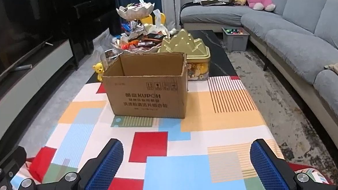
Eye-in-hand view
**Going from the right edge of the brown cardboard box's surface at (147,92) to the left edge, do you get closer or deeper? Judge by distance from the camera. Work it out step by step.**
Normal (right, down, forward): (-0.15, 0.62, -0.77)
Result: deeper

